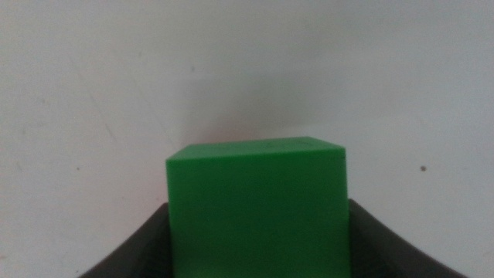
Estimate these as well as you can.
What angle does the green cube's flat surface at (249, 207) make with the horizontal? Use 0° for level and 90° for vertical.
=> 2°
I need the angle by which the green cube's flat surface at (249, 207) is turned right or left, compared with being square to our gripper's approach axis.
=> 6° right
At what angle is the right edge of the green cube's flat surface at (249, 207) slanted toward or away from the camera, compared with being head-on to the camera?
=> 5° away
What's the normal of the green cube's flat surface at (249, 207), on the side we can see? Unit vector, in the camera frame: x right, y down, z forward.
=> x=0.08, y=-0.04, z=-1.00
